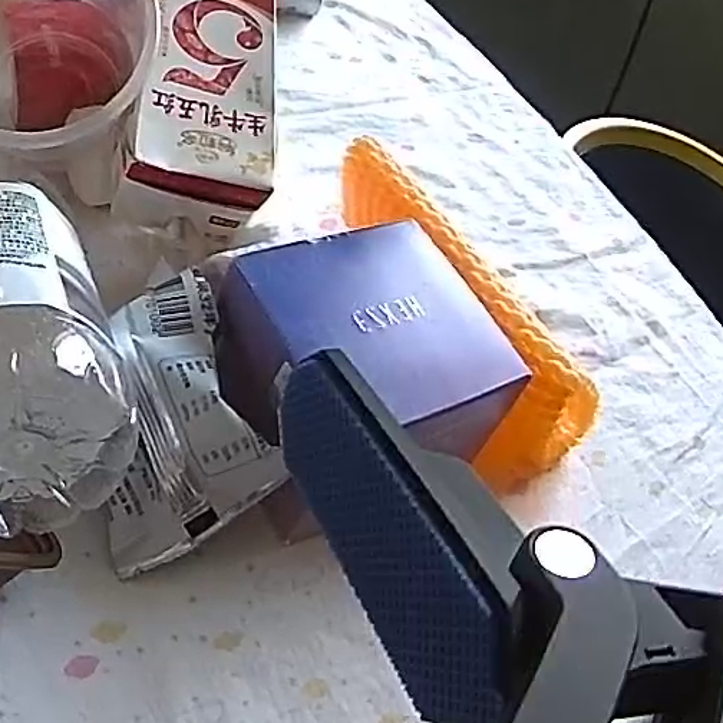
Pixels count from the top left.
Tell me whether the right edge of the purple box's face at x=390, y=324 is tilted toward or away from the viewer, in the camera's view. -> away from the viewer
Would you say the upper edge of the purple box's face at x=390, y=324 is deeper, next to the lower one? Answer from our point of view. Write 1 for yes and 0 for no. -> 1
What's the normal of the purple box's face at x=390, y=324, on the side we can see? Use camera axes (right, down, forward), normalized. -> (0.33, -0.62, -0.71)
